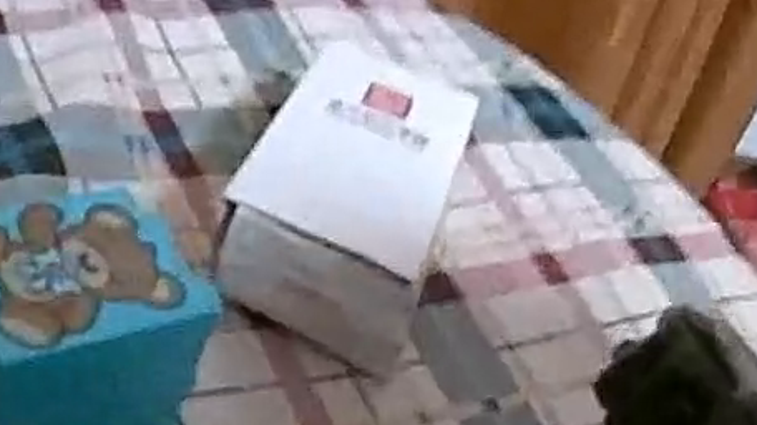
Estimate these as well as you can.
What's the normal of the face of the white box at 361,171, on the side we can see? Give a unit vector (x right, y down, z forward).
[0.32, -0.74, -0.59]
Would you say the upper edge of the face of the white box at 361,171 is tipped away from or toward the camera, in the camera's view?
Away from the camera.
